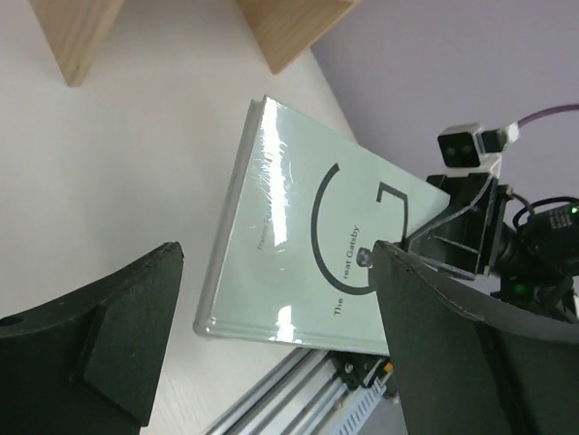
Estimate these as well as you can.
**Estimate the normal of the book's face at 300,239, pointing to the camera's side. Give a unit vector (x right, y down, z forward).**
(0.60, 0.01, -0.80)

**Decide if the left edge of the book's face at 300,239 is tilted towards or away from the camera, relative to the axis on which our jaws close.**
towards

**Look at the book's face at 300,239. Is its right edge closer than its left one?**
nope

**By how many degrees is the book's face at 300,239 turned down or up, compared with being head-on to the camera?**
4 degrees down

